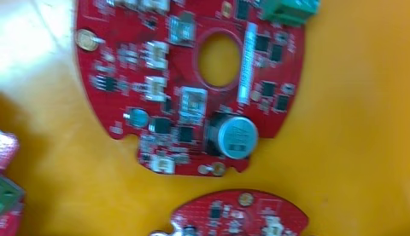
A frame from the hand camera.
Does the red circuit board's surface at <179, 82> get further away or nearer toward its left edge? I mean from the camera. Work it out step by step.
Normal (right, down, forward): (0.29, 0.07, -0.96)
Result: Nearer.
